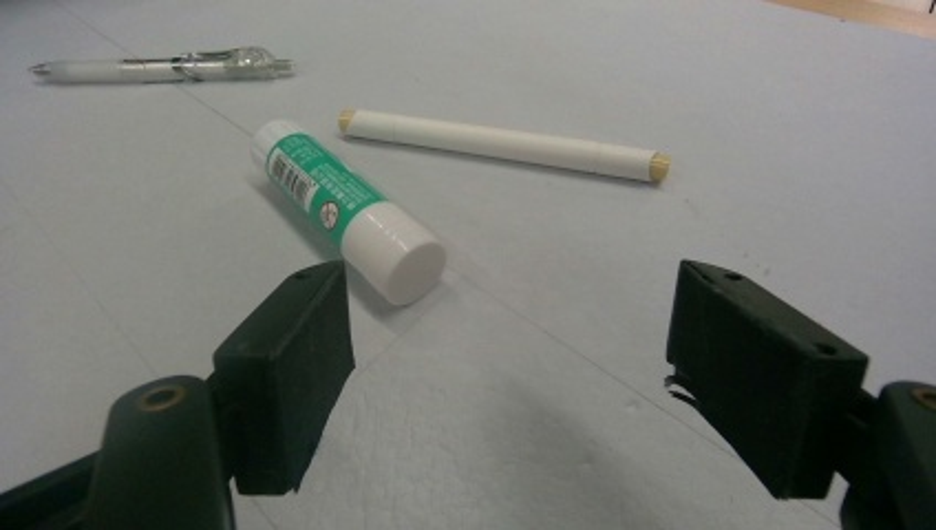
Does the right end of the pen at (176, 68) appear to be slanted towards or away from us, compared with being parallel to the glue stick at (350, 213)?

Away

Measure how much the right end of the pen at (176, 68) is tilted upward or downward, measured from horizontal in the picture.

Up by 3°

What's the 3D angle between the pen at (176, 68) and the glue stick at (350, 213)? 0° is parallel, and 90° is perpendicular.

49°

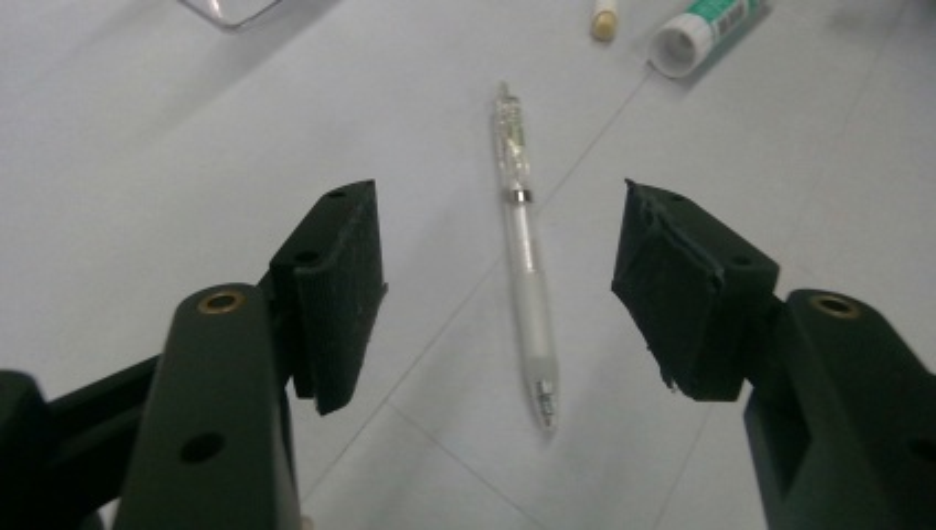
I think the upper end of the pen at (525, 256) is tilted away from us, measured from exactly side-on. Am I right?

Yes

